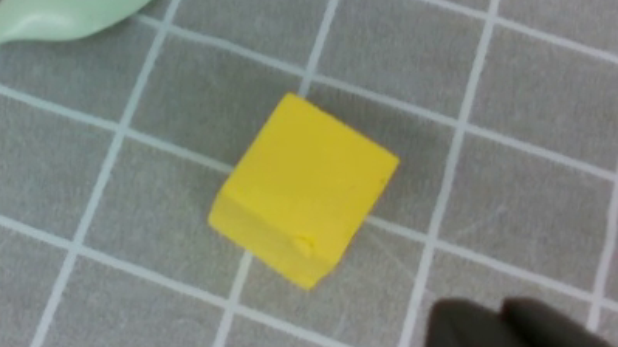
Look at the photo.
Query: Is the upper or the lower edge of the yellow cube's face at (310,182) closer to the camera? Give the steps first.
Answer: Normal (right, down, forward): x=0.20, y=-0.31, z=-0.93
Result: the lower edge
